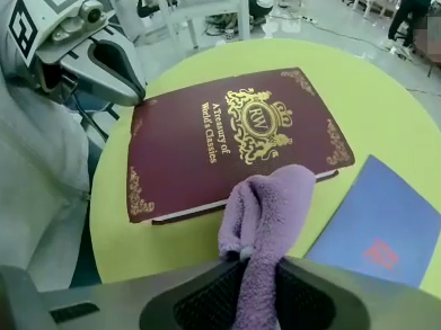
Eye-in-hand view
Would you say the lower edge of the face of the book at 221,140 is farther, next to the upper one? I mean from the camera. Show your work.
Normal (right, down, forward): [-0.20, -0.43, -0.88]
Result: No
